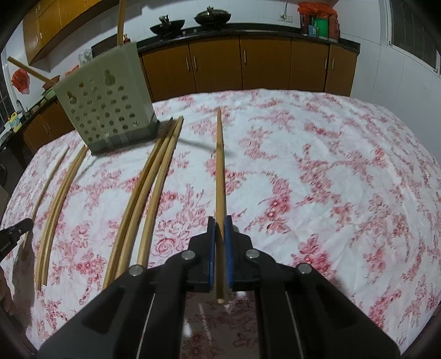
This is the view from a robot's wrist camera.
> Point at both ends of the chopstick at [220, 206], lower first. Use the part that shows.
[220, 303] and [219, 108]
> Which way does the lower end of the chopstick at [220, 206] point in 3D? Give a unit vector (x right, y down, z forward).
(0.00, 0.73, -0.68)
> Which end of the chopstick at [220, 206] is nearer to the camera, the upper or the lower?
The lower end.
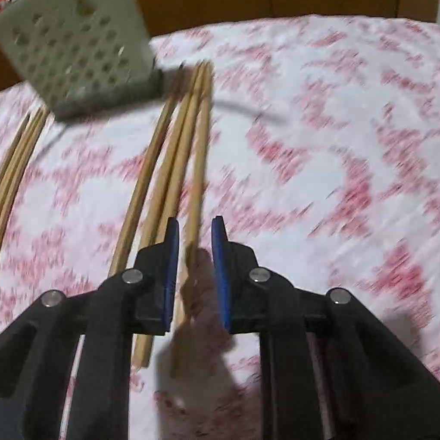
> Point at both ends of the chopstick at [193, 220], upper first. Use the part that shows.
[211, 63] and [173, 375]
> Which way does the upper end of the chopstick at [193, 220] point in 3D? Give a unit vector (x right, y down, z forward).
(0.06, -0.91, 0.42)
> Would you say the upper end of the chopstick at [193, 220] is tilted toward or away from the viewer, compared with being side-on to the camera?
Away.
